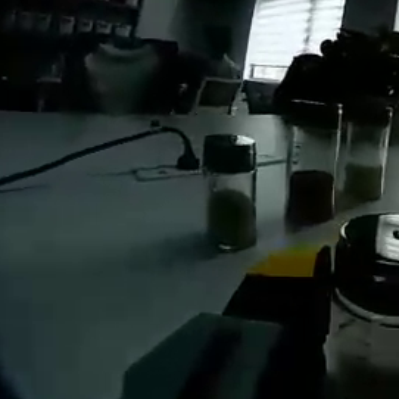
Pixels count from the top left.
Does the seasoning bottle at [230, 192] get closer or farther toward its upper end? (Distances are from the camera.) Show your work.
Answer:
Ends: upper [228, 134]; lower [236, 250]
Axis, lower to upper (right, down, forward): [-0.07, -0.93, -0.35]
Result: closer
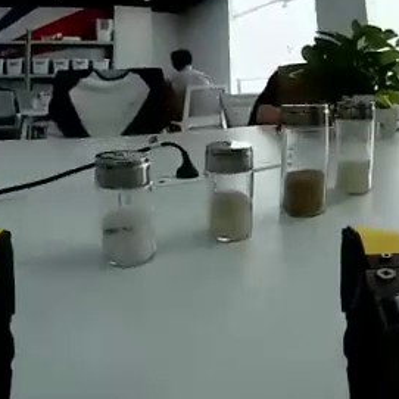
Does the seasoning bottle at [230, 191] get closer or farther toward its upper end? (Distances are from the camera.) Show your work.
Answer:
Ends: upper [228, 141]; lower [232, 241]
Axis, lower to upper (right, down, forward): [-0.06, -0.95, -0.31]
Result: closer
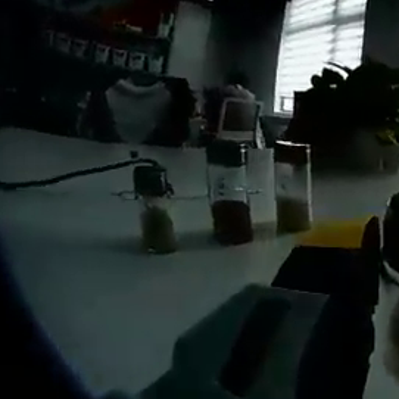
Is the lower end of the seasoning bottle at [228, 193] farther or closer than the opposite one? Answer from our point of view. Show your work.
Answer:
Ends: lower [235, 245]; upper [226, 141]
Axis, upper to lower (right, down, forward): [0.05, 0.96, 0.26]
Result: farther
